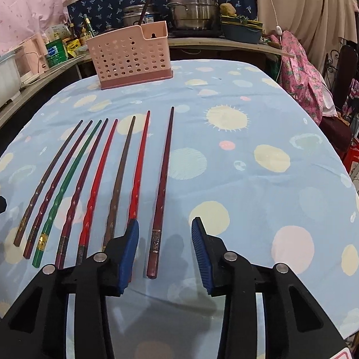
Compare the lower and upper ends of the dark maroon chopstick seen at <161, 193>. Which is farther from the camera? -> upper
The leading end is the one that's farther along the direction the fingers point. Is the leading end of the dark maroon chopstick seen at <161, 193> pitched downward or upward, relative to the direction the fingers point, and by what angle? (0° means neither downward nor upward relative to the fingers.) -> up by 38°
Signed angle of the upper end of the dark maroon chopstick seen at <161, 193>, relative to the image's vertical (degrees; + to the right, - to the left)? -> 7
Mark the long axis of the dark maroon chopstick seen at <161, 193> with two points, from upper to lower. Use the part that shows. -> <172, 106> and <150, 279>
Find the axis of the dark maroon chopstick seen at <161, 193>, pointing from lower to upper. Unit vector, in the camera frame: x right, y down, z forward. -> (0.05, -0.79, 0.61)
